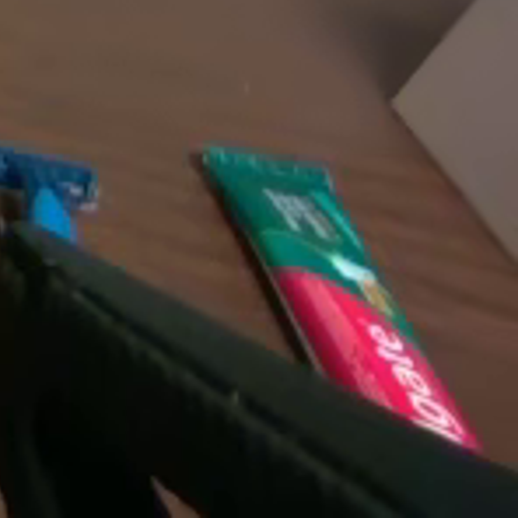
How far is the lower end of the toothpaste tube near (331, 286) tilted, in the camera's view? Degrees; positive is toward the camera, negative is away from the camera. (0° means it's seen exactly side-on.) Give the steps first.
Ends: lower (436, 457); upper (243, 137)
Axis, upper to lower (right, down, forward): x=0.24, y=0.63, z=-0.74
Result: 47

